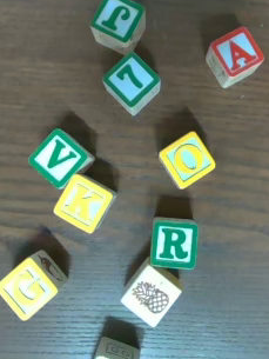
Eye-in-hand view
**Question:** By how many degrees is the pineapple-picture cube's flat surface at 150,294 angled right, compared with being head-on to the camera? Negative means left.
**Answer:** 0

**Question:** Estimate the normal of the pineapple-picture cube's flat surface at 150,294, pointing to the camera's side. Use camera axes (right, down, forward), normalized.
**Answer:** x=-0.05, y=0.00, z=-1.00

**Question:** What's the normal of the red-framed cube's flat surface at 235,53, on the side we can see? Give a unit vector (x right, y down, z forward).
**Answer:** x=-0.06, y=-0.01, z=-1.00

